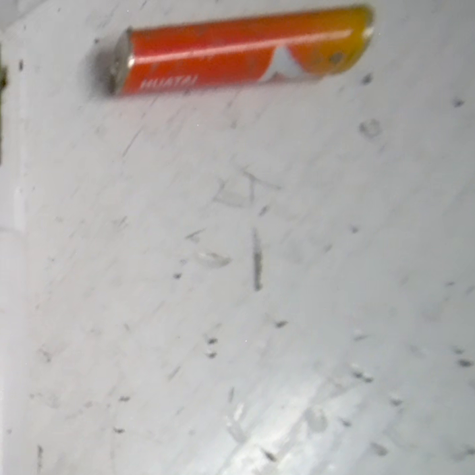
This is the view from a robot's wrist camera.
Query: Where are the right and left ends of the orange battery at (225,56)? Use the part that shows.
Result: (367,46) and (111,64)
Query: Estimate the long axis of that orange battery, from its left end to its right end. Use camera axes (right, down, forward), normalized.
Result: x=0.87, y=0.06, z=0.49
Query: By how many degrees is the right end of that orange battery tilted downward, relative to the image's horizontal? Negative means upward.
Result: -4
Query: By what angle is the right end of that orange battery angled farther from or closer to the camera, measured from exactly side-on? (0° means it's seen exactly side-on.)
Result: 26° farther
